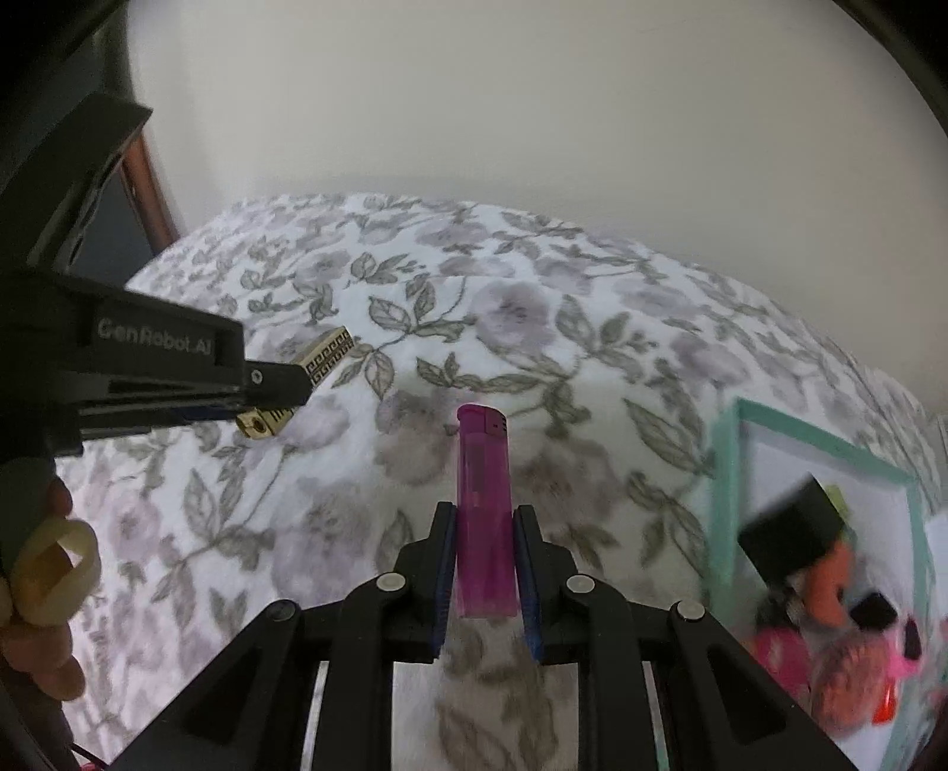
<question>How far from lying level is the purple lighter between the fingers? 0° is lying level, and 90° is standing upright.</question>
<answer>2°.</answer>
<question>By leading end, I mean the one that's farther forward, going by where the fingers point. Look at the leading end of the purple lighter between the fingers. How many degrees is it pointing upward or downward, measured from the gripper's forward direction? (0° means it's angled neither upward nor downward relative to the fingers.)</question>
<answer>42° up.</answer>
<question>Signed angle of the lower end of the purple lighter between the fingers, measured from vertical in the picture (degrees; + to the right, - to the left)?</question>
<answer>3</answer>
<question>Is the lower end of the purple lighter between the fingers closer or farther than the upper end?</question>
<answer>Closer.</answer>
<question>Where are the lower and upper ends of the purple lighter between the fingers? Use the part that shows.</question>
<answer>(490,617) and (480,403)</answer>
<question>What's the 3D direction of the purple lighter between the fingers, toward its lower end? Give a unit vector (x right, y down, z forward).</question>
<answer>(0.03, 0.79, -0.62)</answer>
